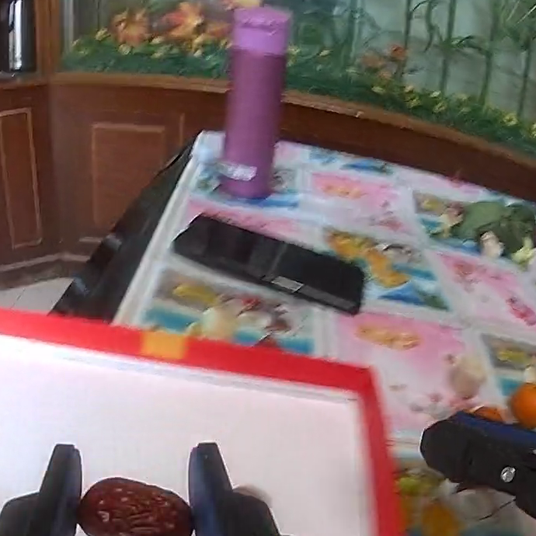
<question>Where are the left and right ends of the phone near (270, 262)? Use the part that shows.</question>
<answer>(176, 231) and (363, 295)</answer>
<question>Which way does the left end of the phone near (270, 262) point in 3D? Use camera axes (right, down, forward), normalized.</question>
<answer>(-0.94, -0.32, 0.10)</answer>
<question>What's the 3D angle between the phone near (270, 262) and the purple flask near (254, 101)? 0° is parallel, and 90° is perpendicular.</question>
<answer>87 degrees</answer>
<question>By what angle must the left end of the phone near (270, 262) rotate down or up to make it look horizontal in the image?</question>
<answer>turn it down by 19 degrees</answer>
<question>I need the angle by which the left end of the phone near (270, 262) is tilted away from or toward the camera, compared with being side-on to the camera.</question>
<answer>away from the camera by 6 degrees</answer>
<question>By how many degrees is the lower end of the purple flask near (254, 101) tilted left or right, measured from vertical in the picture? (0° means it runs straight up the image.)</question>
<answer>left by 5 degrees</answer>
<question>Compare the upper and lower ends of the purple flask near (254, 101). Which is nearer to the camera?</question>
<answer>the upper end</answer>
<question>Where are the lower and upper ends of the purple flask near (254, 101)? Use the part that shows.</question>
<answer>(243, 198) and (261, 6)</answer>
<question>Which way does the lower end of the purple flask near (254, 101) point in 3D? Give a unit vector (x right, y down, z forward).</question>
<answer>(-0.16, 0.84, 0.51)</answer>
